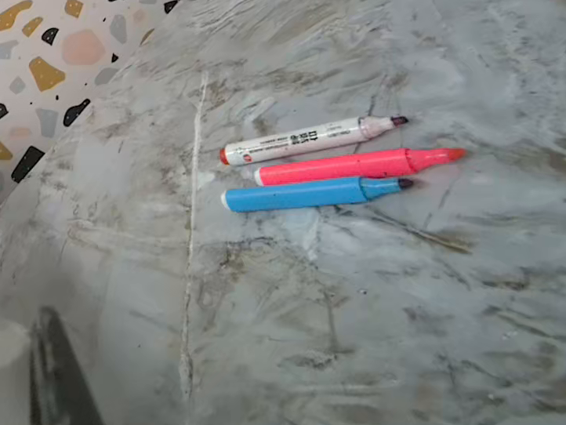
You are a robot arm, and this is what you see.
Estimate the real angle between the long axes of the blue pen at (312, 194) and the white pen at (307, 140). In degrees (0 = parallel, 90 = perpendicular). 1 deg
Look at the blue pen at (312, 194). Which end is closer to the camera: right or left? the right end
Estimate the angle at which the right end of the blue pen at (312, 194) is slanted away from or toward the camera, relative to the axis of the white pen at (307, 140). 0 deg
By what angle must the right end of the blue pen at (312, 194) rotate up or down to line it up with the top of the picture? turn it 6 deg down
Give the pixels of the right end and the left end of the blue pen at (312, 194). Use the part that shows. (414, 184) and (224, 203)
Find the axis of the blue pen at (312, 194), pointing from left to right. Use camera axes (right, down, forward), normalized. x=0.88, y=-0.14, z=-0.46
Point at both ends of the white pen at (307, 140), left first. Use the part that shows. (220, 157) and (407, 120)
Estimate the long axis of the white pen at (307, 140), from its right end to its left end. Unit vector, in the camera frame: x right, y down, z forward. x=-0.87, y=0.16, z=0.46
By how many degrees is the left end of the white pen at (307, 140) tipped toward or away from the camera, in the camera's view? 24 deg away from the camera
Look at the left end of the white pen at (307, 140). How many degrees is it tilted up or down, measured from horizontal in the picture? 11 deg down
